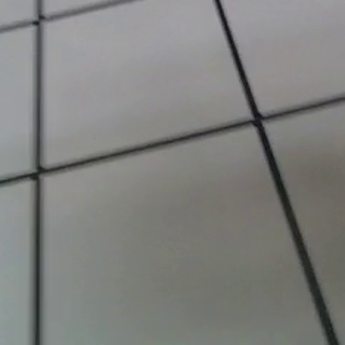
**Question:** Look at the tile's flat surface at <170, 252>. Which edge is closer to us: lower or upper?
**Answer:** lower

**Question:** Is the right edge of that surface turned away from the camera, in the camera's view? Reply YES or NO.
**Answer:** NO

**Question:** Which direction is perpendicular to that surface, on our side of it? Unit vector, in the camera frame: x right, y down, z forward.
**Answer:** (-0.17, -0.51, -0.84)

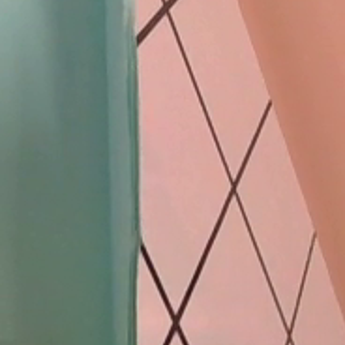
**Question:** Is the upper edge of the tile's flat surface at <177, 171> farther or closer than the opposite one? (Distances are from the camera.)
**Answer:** farther

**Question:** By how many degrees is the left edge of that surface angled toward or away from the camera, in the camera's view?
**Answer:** 65° toward

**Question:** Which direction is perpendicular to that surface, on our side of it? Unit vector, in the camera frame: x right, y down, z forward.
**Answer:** (0.90, -0.14, -0.42)

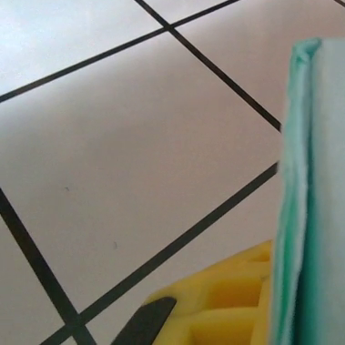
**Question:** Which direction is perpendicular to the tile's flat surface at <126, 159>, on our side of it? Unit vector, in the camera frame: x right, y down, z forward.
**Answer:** (-0.12, -0.50, -0.86)

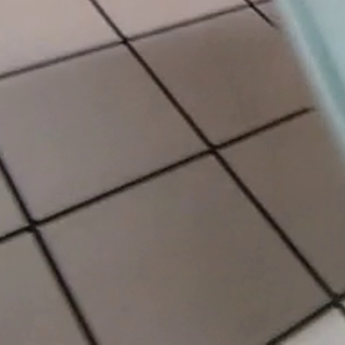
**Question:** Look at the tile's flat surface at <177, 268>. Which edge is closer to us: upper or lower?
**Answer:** lower

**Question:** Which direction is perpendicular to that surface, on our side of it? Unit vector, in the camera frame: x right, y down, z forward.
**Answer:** (0.11, -0.66, -0.75)

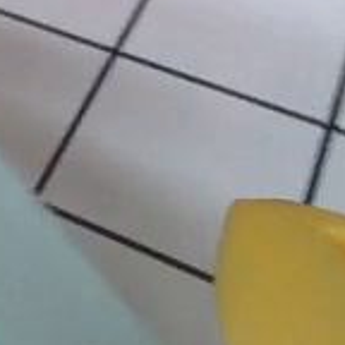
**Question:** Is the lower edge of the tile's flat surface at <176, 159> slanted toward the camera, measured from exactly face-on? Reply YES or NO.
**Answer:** YES

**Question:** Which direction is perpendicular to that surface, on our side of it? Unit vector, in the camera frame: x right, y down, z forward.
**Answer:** (0.15, -0.62, -0.77)

